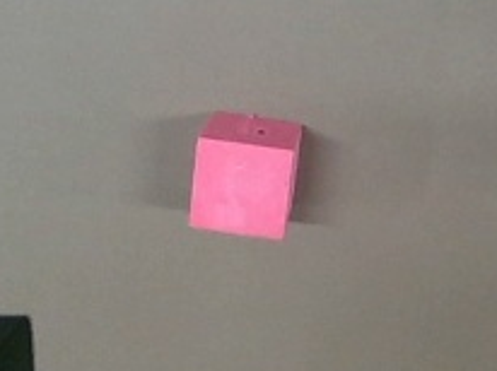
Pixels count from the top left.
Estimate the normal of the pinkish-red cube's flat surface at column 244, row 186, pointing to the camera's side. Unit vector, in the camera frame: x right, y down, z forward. x=-0.15, y=0.33, z=-0.93
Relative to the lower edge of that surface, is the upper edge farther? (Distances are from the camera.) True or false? False.
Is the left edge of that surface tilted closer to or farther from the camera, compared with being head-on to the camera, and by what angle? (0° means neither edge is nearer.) Farther by 10°.
